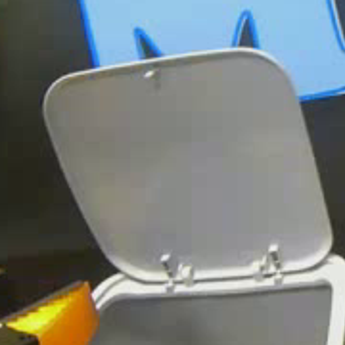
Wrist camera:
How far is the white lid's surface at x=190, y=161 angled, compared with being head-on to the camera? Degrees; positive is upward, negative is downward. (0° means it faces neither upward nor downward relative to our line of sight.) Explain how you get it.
Normal (right, down, forward): [-0.26, 0.37, -0.89]
Result: -21

